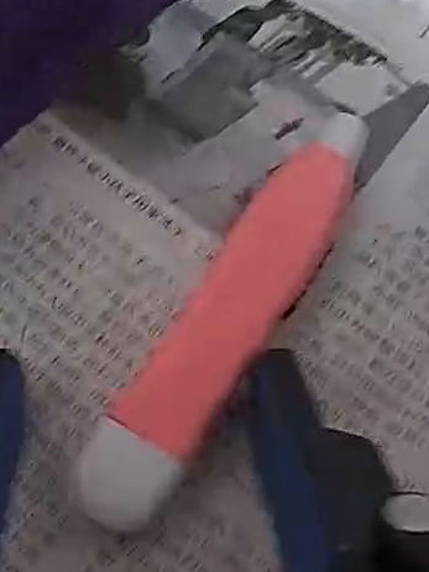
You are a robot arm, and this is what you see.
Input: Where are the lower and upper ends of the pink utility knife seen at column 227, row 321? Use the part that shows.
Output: column 90, row 519 and column 355, row 118
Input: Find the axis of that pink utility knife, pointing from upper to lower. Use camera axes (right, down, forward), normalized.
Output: (-0.51, 0.76, -0.40)
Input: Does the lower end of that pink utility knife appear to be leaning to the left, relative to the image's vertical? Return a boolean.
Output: True
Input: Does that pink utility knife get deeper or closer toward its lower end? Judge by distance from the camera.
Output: Closer
